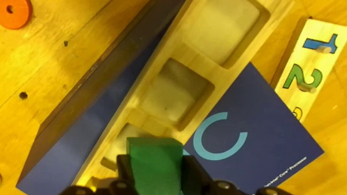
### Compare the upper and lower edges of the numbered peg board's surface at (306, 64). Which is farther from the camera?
lower

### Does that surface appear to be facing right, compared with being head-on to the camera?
yes

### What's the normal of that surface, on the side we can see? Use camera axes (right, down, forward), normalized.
x=0.24, y=0.32, z=-0.92

